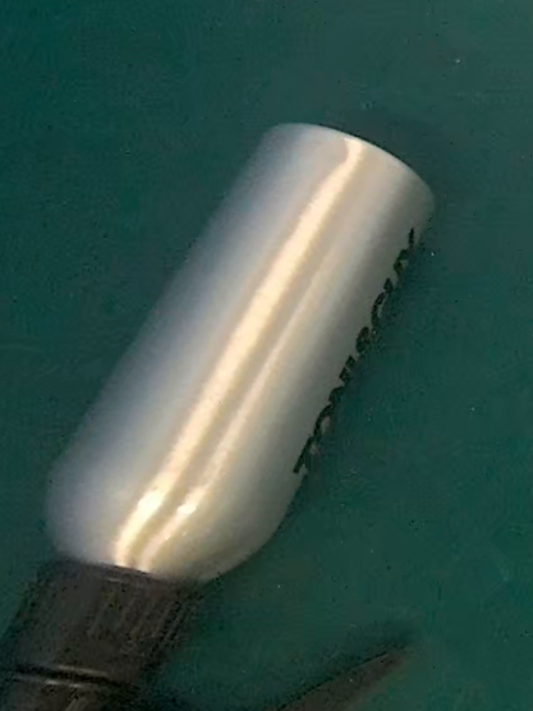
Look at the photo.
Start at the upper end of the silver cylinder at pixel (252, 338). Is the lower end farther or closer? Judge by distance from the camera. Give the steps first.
Ends: lower (131, 571); upper (357, 138)
Axis, upper to lower (right, down, forward): x=-0.37, y=0.91, z=-0.20
Result: Closer.
